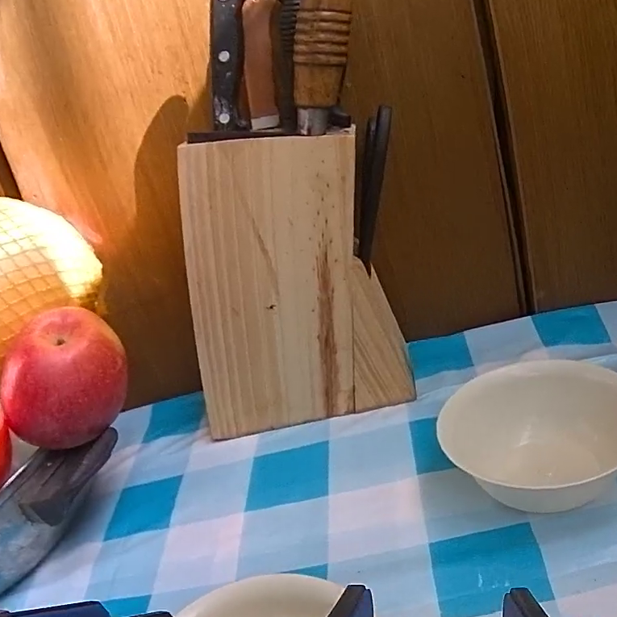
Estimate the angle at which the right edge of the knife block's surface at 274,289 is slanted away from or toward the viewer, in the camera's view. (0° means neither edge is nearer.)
8° toward.
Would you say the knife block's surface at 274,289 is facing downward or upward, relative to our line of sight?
Down.
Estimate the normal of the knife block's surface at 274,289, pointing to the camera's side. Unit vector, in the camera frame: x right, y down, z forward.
(-0.08, 0.39, -0.92)
